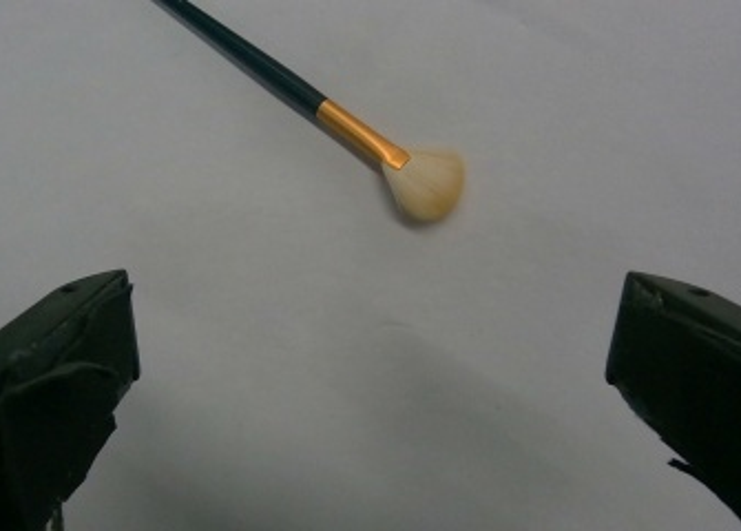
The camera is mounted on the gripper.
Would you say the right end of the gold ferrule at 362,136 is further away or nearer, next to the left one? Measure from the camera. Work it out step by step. Ends: right 404,165; left 319,107
Axis, left to right (right, down, forward): x=0.79, y=0.59, z=-0.14
Result: nearer
